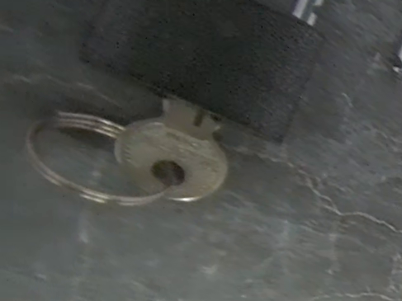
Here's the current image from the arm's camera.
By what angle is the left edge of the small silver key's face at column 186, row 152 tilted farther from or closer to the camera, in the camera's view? 2 degrees farther
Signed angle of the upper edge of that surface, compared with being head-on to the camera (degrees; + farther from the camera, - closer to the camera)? 3
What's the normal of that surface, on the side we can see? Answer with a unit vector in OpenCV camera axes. x=-0.03, y=-0.05, z=-1.00
